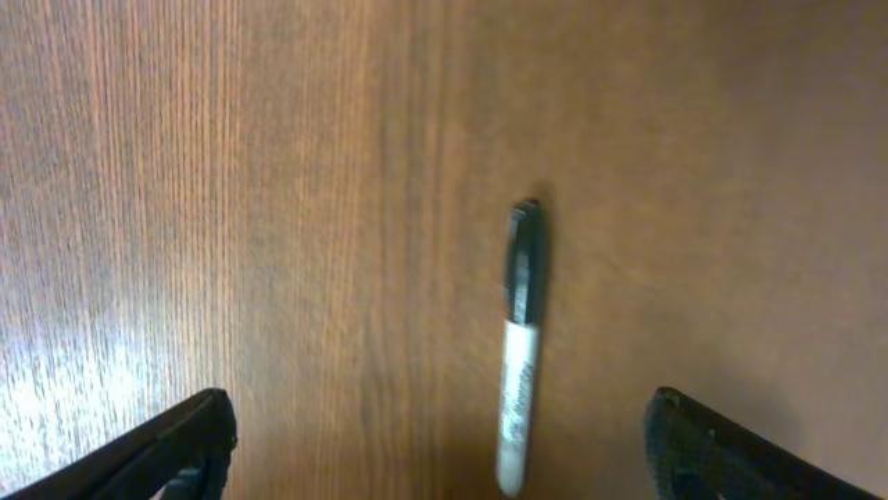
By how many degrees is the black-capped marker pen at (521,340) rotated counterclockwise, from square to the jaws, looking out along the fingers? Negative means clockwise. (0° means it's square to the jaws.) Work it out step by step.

Ends: upper (531,200); lower (510,495)
Axis, lower to upper (right, down, forward): x=0.02, y=-0.97, z=-0.24
Fingers: x=0.01, y=-0.44, z=0.90
Result: -1

